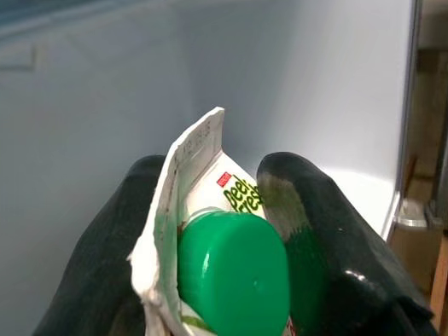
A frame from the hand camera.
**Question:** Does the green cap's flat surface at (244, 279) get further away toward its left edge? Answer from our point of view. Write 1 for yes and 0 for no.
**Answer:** 0

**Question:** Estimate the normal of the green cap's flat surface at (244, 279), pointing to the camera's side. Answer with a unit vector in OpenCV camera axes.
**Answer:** (0.51, -0.16, -0.85)

